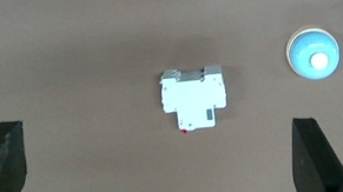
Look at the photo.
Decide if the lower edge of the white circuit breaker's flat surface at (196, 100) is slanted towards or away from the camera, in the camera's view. away from the camera
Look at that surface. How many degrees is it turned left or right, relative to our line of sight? 1° left
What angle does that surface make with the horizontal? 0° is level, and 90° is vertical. 0°
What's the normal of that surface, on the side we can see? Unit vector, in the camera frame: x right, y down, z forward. (-0.07, 0.36, -0.93)
